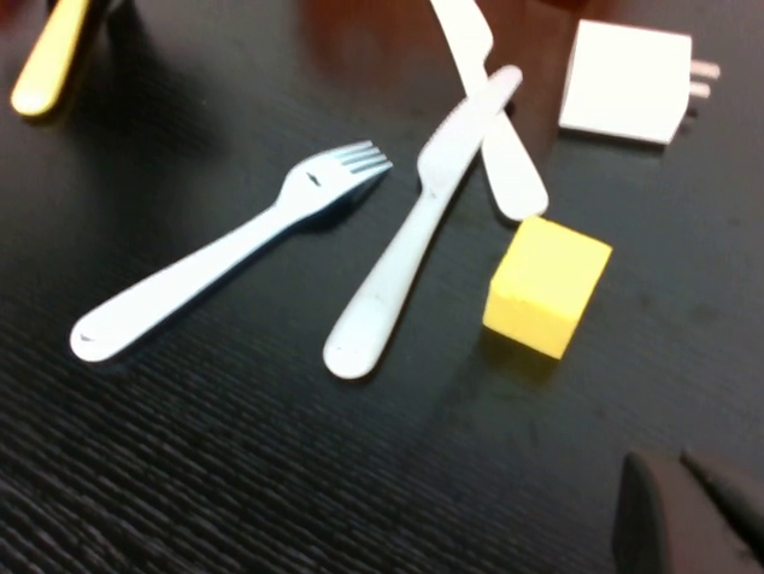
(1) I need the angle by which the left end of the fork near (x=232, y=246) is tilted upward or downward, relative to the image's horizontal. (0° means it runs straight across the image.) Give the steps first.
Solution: Ends: left (x=77, y=356); right (x=377, y=142)
Result: 36° downward
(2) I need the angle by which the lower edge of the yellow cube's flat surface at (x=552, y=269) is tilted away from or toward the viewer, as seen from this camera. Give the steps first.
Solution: Normal (right, down, forward): x=-0.04, y=-0.43, z=-0.90
Result: 27° toward the viewer
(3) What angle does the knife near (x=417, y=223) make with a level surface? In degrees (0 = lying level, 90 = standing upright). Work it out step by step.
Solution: Ends: lower (x=342, y=378); upper (x=498, y=58)
Axis, upper to lower (right, down, forward): x=-0.40, y=0.81, z=-0.43
Up: x=0.01, y=-0.47, z=-0.88
Result: 0°
